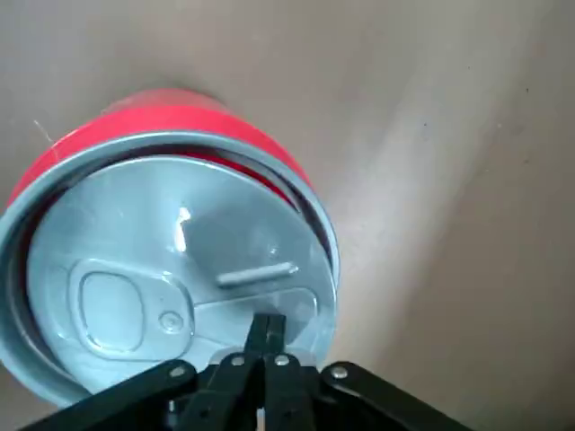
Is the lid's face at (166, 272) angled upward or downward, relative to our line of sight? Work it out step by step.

Normal (right, down, forward): [0.11, 0.29, -0.95]
Result: Down

